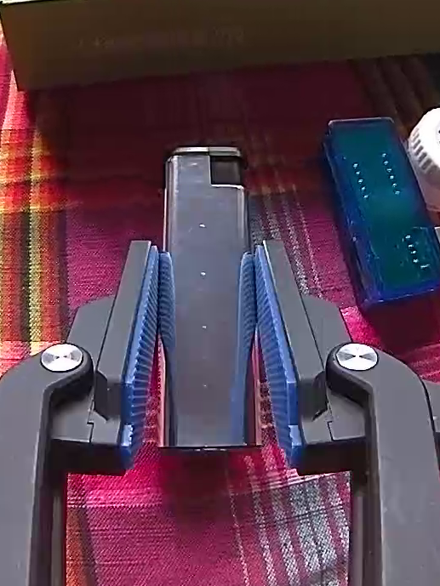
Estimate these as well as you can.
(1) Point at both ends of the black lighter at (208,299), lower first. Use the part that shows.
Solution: (213,451) and (203,146)
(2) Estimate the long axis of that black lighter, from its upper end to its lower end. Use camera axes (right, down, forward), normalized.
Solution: x=0.04, y=0.94, z=-0.34
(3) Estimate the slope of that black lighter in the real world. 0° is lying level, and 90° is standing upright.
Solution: 1°
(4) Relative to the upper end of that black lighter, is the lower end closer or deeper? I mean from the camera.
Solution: closer
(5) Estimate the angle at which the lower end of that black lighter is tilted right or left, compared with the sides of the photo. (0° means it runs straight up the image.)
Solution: 2° right
